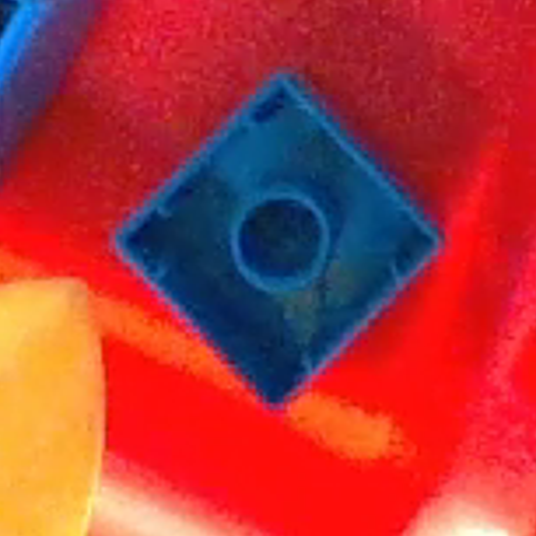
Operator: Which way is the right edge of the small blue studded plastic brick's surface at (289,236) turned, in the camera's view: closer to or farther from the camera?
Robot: Closer
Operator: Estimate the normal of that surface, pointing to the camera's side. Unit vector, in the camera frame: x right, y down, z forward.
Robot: [-0.16, -0.01, -0.99]
